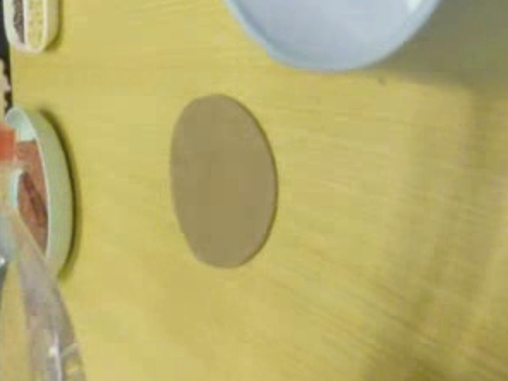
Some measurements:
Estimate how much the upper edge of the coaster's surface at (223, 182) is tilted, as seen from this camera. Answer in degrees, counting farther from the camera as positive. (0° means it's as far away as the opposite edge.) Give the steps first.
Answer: Normal (right, down, forward): x=-0.81, y=0.03, z=-0.59
Result: -3
